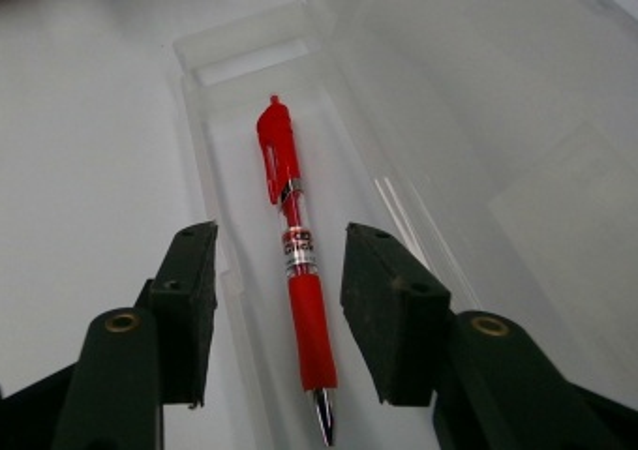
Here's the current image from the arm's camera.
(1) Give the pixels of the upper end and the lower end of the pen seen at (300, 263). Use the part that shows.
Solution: (269, 97) and (333, 445)
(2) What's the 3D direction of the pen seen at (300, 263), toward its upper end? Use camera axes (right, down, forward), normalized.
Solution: [-0.19, -0.86, 0.47]
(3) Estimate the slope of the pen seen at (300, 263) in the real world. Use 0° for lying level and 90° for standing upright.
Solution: 0°
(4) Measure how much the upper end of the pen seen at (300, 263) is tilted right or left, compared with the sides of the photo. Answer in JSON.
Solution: {"direction": "left", "degrees": 10}
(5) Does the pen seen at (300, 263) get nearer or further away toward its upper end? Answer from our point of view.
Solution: Further away
